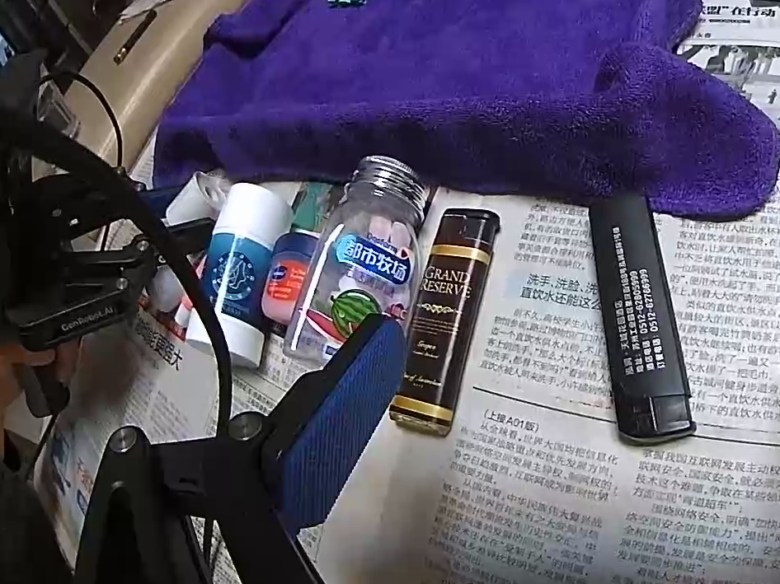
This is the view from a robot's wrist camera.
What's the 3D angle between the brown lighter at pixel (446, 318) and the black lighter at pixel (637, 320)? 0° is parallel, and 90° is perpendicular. 14 deg
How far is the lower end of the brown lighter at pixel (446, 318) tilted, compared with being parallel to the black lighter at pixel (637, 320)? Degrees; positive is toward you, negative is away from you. -7
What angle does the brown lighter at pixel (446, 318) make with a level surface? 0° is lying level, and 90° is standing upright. 0 deg
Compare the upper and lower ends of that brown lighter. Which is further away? upper
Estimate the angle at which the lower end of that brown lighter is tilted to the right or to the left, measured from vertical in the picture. left by 14 deg
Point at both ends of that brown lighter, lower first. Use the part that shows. (421, 430) and (476, 206)
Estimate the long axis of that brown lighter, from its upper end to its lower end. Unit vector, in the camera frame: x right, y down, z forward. (-0.30, 0.92, -0.24)
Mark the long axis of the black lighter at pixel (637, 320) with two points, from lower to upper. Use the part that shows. (655, 443) and (619, 195)
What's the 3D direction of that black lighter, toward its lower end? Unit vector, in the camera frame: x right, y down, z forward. (-0.10, 0.92, -0.38)
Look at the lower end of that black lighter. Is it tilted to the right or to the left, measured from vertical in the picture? right
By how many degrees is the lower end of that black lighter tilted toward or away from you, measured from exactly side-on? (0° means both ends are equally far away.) toward by 20 deg
